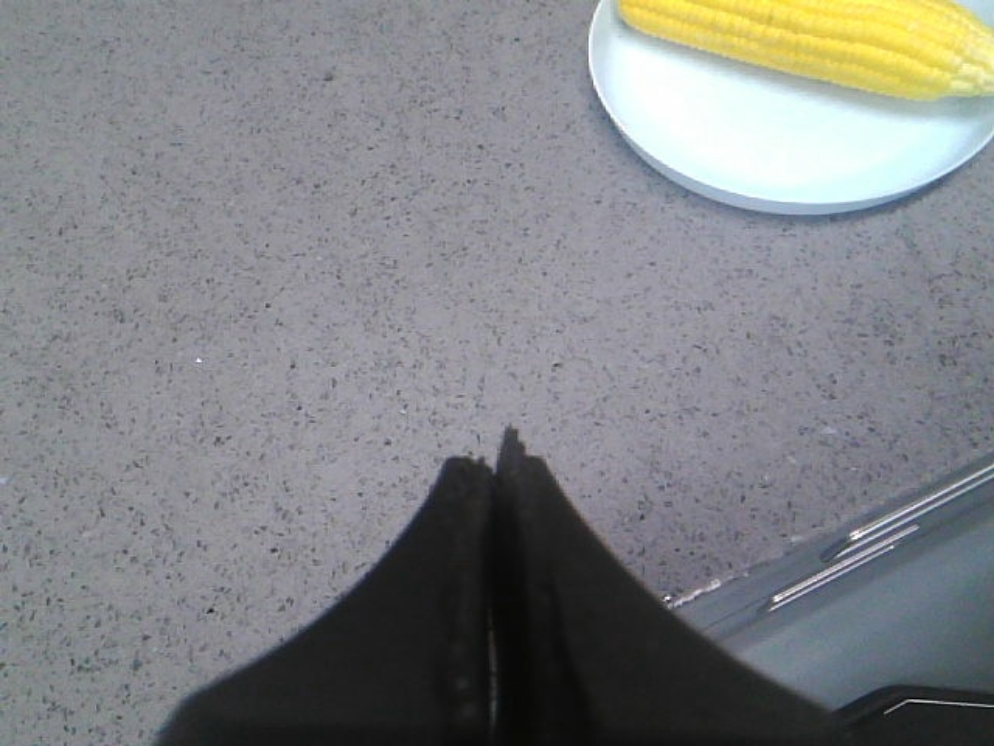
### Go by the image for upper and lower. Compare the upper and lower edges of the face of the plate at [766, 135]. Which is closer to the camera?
the lower edge

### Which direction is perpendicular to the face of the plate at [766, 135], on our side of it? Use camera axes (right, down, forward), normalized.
(-0.10, -0.45, -0.89)

